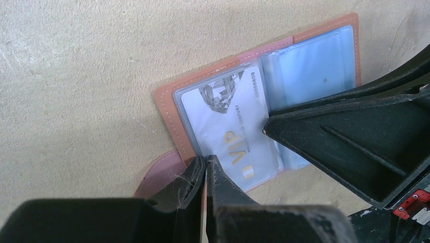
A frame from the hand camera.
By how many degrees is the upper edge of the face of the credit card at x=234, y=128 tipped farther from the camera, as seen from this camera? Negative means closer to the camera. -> -16
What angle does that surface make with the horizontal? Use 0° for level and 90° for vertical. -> 5 degrees
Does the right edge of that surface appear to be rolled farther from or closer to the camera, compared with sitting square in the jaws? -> Farther from the camera
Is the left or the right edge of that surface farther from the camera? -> The right edge
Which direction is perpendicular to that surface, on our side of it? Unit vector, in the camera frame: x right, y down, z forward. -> (0.27, 0.23, -0.93)
